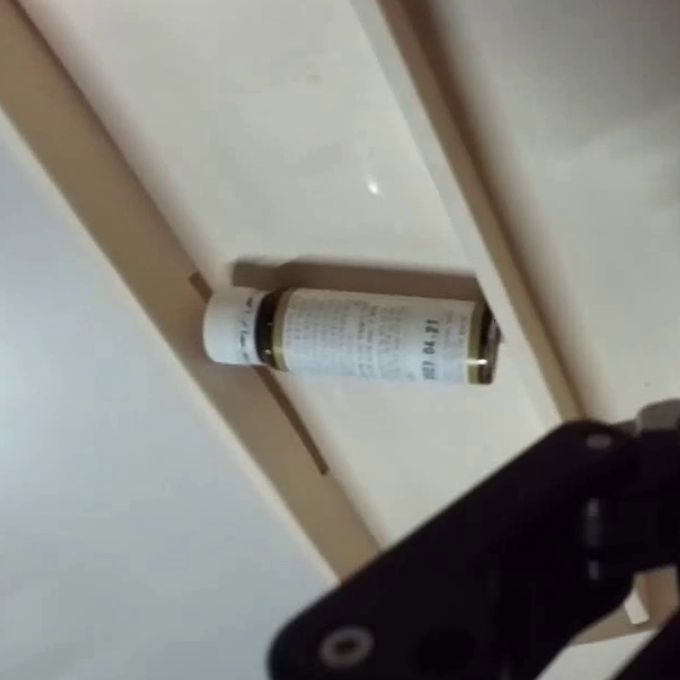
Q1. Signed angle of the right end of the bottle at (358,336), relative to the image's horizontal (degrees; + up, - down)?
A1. -5

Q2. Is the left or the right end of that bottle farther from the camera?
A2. Left.

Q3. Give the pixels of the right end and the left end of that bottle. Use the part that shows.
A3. (498,349) and (203,322)

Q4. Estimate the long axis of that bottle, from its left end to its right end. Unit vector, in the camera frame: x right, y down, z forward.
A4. (0.96, 0.10, -0.27)

